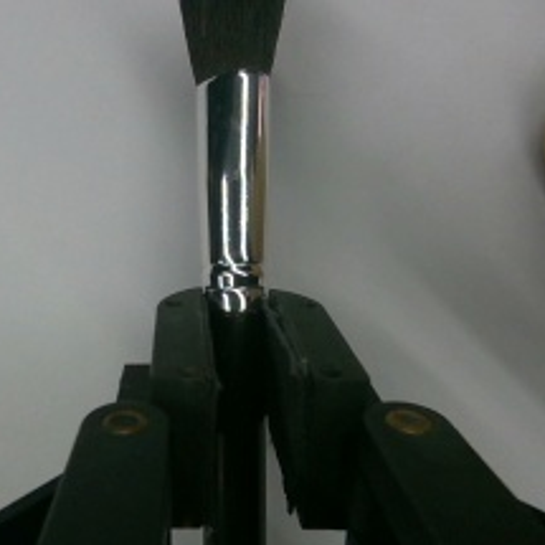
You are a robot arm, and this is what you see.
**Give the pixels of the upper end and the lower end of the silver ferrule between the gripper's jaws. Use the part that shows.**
(232, 72) and (236, 310)

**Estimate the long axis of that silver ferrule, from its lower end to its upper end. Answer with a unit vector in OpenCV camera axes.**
x=-0.02, y=-1.00, z=0.04

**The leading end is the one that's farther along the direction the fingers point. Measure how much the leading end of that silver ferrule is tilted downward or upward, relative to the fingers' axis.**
Up by 73 degrees

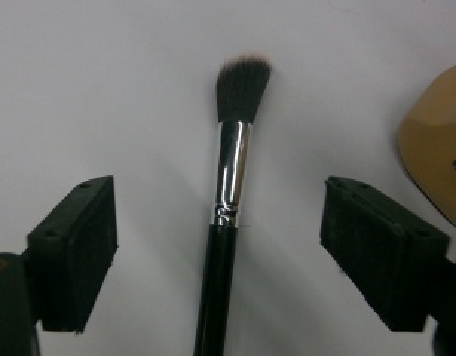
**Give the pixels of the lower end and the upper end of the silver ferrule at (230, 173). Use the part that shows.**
(224, 226) and (235, 121)

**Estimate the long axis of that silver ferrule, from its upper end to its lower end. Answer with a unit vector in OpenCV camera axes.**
x=-0.10, y=0.98, z=-0.16

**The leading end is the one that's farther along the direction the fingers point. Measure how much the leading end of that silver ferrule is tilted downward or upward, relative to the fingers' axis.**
Up by 64 degrees

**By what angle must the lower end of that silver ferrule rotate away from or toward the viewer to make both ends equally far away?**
Turn it away from the viewer by 10 degrees

